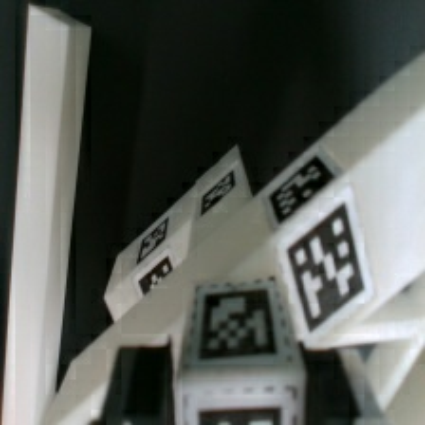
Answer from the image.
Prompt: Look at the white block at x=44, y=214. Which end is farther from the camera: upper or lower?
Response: the lower end

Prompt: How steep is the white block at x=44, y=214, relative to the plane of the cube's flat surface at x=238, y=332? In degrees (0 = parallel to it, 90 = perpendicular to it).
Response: 72 degrees

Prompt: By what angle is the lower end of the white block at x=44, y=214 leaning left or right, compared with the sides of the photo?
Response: 5 degrees left

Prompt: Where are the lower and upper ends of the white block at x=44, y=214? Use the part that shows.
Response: x=28, y=424 and x=61, y=14

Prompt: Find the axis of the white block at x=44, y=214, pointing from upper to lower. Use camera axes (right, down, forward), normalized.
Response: (-0.28, 0.92, 0.27)

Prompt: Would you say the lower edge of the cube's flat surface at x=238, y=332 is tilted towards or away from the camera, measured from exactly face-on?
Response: towards the camera

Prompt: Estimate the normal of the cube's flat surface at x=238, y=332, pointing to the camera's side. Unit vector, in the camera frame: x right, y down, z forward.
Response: (-0.02, -0.94, -0.34)

